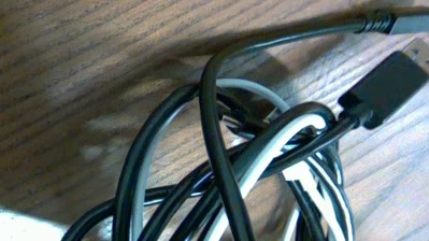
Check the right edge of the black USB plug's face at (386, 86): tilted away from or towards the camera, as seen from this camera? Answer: away from the camera
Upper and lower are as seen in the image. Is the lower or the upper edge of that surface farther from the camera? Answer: the upper edge
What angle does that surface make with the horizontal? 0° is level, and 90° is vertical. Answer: 37°
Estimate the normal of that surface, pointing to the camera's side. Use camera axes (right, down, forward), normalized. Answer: (0.36, -0.32, -0.88)
